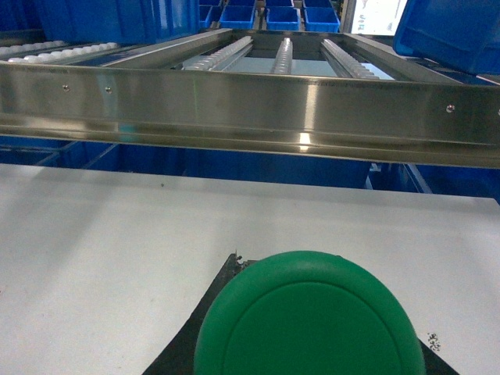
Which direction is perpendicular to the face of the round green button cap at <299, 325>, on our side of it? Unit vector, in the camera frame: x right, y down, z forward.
x=-0.09, y=-0.21, z=-0.97
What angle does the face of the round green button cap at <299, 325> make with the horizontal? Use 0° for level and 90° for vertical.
40 degrees
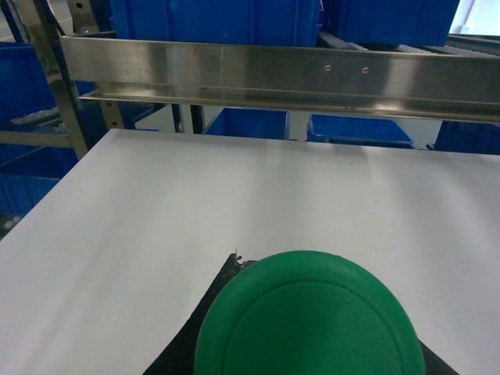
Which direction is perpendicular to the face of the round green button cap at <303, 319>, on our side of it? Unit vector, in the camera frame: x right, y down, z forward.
x=-0.08, y=-0.41, z=-0.91
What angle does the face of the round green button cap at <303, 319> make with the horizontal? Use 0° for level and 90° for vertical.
29 degrees
